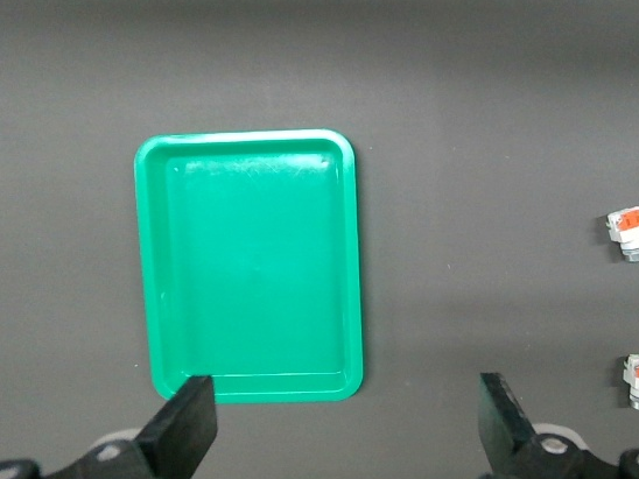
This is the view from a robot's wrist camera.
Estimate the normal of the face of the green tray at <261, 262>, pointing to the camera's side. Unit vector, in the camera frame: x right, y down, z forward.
(-0.14, 0.10, -0.99)

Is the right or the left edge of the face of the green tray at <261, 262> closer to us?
Right

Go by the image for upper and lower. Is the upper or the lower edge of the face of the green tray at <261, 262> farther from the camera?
Lower

